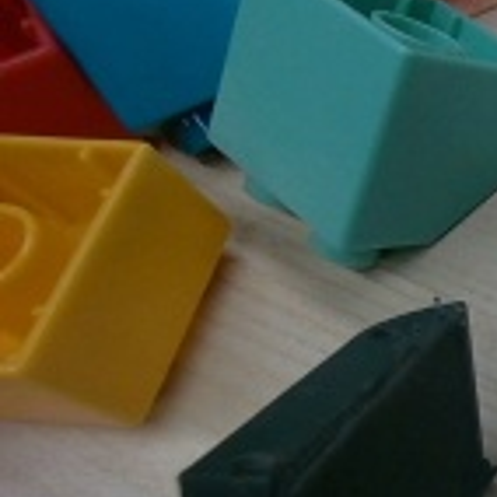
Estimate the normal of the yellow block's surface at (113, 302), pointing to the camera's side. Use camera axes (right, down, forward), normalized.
(0.81, 0.09, -0.57)
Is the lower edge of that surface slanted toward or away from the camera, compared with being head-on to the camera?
away from the camera
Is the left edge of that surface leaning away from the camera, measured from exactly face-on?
no
